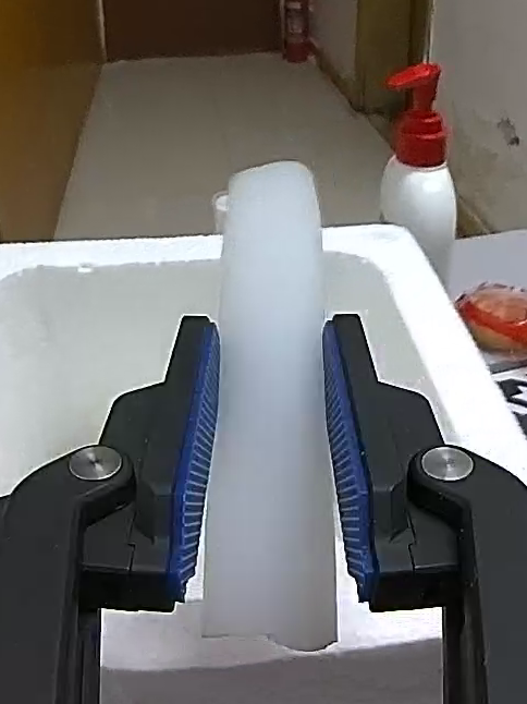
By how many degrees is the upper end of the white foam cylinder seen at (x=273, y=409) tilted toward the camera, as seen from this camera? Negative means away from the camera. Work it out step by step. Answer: Ends: upper (x=269, y=163); lower (x=277, y=652)
Axis, lower to upper (right, down, forward): (-0.01, -0.89, 0.46)
Result: -26
